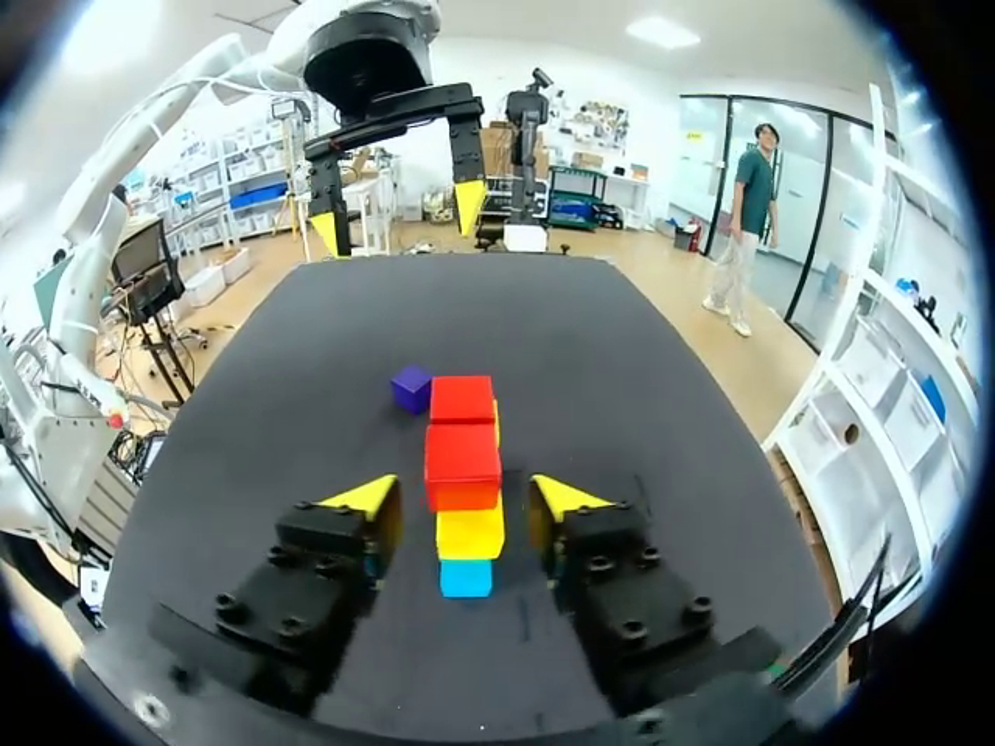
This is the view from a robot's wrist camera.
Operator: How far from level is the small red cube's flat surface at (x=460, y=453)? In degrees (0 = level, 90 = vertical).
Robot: 2°.
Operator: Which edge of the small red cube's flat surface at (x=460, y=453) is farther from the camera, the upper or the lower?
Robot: The upper edge.
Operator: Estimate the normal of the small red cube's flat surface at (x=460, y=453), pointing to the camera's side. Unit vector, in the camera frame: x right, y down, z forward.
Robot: x=0.06, y=-0.74, z=-0.67
